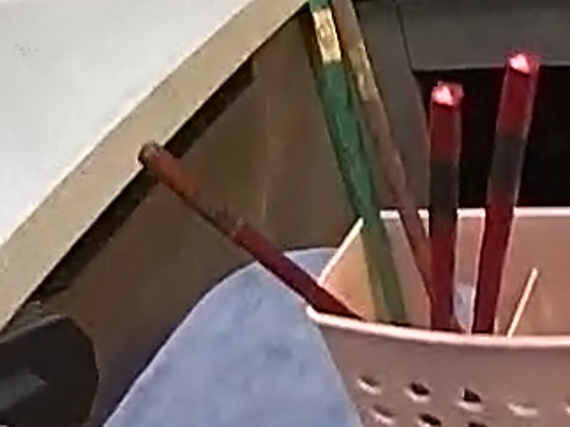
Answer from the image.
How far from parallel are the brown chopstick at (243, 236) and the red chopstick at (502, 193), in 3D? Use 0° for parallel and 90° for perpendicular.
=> 43°
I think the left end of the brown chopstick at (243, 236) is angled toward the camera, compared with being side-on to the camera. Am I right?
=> yes
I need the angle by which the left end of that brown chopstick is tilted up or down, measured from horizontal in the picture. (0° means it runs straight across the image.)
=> up by 39°
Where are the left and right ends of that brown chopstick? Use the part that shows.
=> (139, 149) and (350, 321)
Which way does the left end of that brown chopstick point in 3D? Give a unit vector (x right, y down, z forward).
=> [-0.70, -0.57, -0.43]
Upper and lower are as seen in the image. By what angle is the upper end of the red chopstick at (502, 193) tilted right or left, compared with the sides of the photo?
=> right by 9°
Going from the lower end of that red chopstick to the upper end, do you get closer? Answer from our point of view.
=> yes
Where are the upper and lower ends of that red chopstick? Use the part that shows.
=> (525, 53) and (481, 333)
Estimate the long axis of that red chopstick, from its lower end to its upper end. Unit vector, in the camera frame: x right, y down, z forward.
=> [-0.03, -0.72, -0.70]
